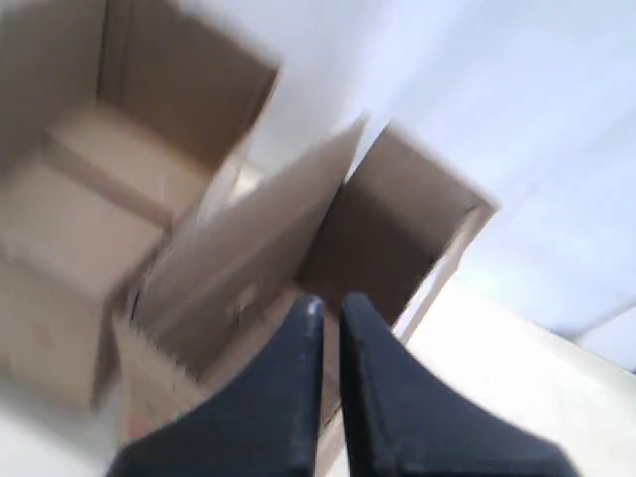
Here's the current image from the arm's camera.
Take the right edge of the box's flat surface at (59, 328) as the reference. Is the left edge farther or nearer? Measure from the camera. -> farther
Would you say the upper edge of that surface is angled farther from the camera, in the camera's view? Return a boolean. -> false
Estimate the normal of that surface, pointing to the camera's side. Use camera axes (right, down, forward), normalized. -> (-0.27, 0.66, -0.71)
